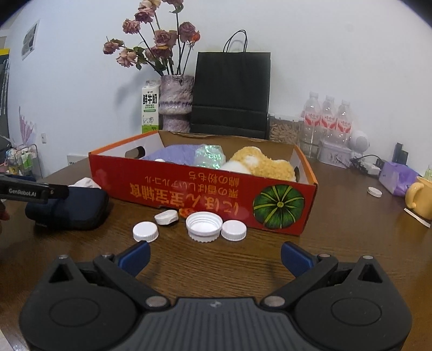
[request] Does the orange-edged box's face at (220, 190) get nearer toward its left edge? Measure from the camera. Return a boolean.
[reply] false
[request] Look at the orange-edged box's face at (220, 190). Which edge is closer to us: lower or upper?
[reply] the upper edge
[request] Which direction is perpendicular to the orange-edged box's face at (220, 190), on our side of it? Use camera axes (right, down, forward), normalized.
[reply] x=-0.25, y=0.37, z=-0.89
